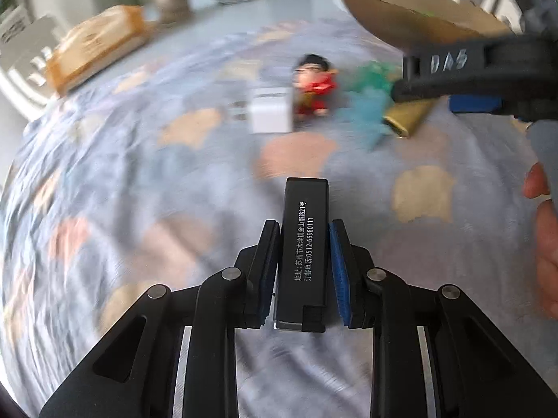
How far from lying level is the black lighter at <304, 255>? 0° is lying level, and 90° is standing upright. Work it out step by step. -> Ends: upper <308, 177>; lower <298, 332>
Axis, lower to upper (right, down, forward): (0.11, -0.89, 0.44)
Up: (-0.08, -0.47, -0.88)
Result: 1 deg.
